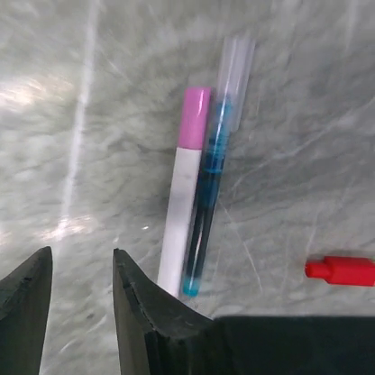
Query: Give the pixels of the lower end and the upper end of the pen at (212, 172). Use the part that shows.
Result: (185, 295) and (242, 35)
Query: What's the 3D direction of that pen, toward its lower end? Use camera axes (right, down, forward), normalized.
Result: x=-0.18, y=0.96, z=0.22
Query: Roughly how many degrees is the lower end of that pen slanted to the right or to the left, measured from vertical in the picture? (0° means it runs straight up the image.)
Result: Left by 12°
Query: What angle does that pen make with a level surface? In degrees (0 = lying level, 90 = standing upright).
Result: 0°
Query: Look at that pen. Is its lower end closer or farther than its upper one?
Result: Farther
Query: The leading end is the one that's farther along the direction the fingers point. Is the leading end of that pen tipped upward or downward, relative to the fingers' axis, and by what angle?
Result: Up by 59°
